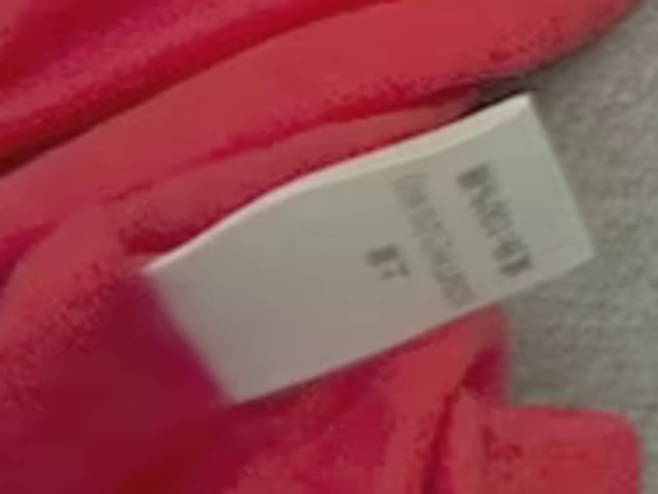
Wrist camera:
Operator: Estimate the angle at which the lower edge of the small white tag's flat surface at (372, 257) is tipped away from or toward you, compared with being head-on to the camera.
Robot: 48° away.
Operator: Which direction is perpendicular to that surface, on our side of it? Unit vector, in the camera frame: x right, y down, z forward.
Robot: [0.20, 0.72, -0.66]
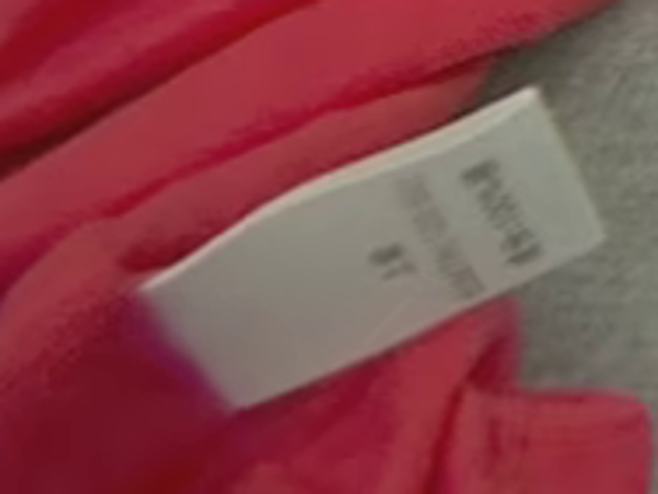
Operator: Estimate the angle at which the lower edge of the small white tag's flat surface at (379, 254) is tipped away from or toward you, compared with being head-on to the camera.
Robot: 47° away.
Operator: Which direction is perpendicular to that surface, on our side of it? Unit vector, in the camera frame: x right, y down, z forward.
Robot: [0.21, 0.71, -0.67]
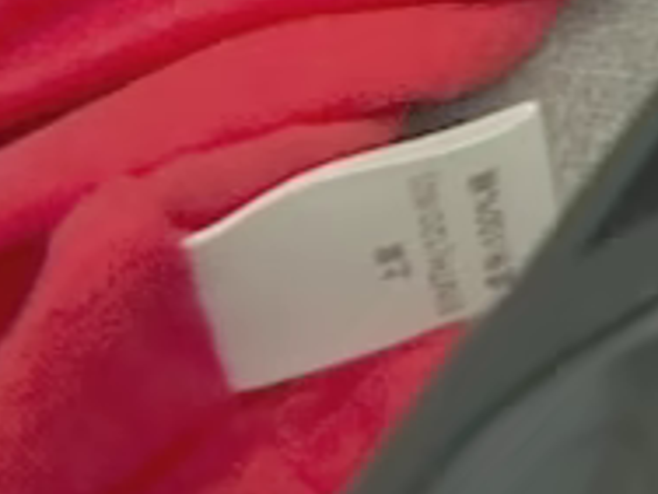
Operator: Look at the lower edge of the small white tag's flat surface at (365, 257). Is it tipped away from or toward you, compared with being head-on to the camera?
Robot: Away.
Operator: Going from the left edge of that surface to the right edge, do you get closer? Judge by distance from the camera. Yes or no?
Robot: No.
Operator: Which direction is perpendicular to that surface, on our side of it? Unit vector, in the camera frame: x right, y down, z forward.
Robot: [0.28, 0.70, -0.66]
